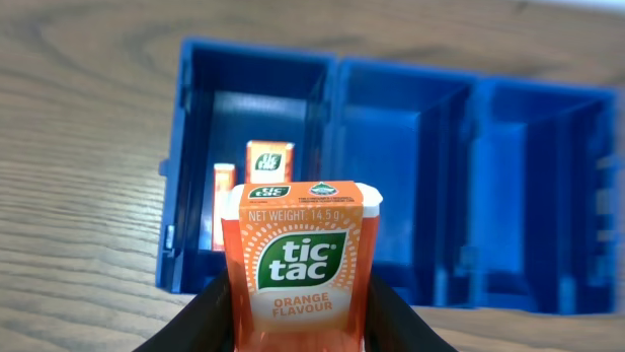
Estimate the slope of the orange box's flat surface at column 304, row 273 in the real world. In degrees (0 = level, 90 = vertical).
23°
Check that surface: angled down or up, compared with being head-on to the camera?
down
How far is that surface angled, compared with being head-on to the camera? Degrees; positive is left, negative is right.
-4
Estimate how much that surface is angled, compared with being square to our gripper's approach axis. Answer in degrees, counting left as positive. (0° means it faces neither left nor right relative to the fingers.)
-5
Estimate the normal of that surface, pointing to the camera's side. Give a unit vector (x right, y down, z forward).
[0.08, 0.31, -0.95]
